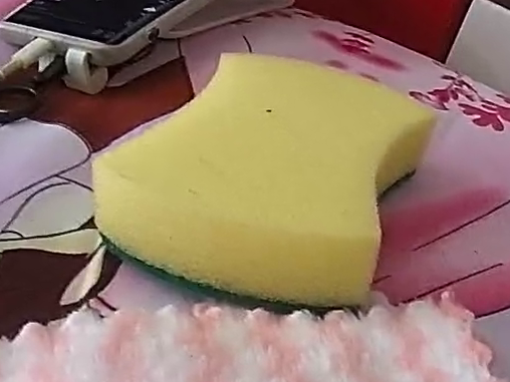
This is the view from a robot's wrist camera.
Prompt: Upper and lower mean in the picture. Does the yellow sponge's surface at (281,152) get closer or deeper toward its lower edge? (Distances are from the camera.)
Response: closer

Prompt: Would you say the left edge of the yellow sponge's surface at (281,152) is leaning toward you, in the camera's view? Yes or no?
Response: yes

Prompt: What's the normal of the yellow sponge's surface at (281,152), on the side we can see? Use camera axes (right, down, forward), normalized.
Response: x=0.10, y=-0.77, z=-0.63

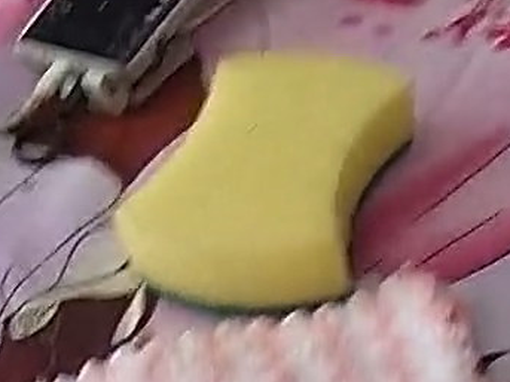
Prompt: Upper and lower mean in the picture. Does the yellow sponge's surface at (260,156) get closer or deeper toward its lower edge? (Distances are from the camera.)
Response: closer

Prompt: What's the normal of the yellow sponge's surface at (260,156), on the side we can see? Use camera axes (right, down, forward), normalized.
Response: x=-0.19, y=-0.72, z=-0.67

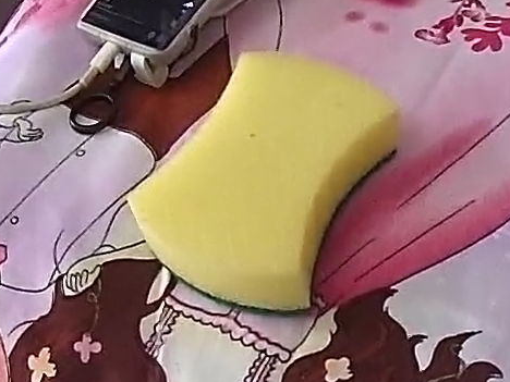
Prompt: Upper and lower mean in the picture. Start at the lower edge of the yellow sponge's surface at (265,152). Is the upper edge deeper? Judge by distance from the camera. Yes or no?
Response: yes

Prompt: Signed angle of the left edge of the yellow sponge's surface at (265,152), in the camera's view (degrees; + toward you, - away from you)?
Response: -13

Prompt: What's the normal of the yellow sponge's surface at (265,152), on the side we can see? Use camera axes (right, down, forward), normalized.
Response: x=-0.19, y=-0.62, z=-0.76

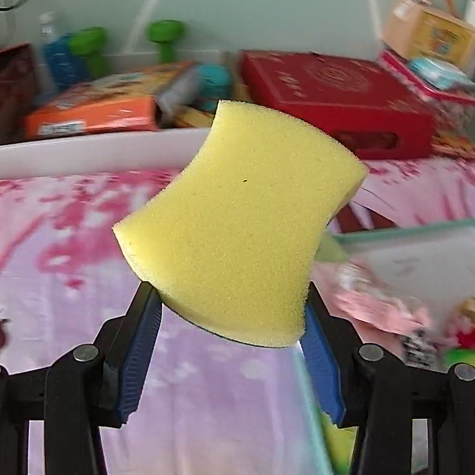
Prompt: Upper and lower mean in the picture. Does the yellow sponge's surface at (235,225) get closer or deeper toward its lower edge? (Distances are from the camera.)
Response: closer

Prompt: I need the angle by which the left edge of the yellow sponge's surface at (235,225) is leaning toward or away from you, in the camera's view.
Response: 7° toward me

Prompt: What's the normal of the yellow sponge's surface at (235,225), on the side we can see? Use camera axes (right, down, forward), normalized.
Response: x=0.12, y=-0.41, z=-0.91

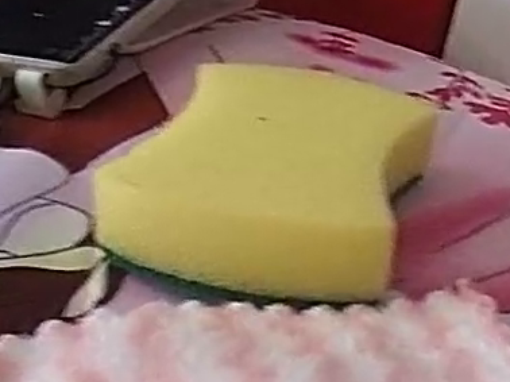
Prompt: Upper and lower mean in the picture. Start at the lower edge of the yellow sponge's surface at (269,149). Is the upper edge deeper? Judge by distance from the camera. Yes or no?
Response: yes

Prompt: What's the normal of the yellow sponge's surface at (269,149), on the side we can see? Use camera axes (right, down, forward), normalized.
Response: x=0.07, y=-0.83, z=-0.56

